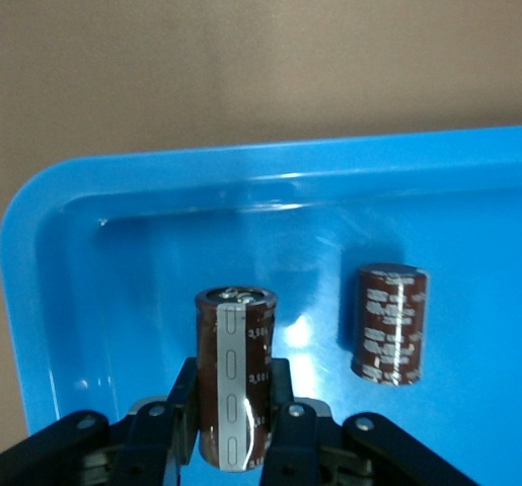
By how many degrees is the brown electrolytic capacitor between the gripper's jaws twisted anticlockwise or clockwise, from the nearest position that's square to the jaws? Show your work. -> Ends: upper (234, 286); lower (234, 471)
Axis, lower to upper (right, down, forward): [0.00, -1.00, -0.06]
Fingers: [0.00, -0.08, 1.00]
Result: 1 degree clockwise
